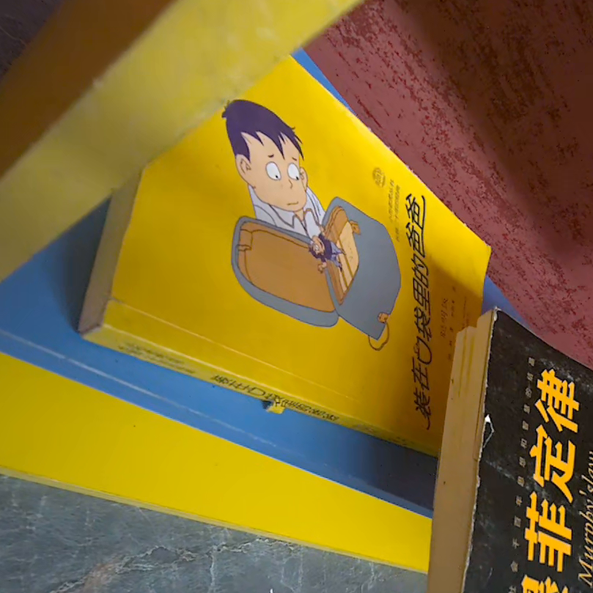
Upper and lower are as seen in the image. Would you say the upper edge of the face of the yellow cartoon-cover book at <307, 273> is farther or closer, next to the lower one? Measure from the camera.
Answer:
Farther.
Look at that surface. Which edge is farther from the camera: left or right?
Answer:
Right.
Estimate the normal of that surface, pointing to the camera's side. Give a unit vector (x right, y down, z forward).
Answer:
(0.61, -0.29, -0.74)
